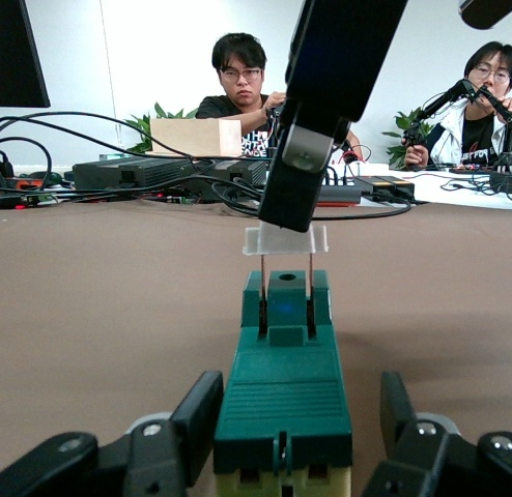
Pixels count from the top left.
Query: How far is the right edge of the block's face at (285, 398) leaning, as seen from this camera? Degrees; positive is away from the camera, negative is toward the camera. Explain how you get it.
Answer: Normal (right, down, forward): (-0.05, -0.95, -0.31)
Result: -4
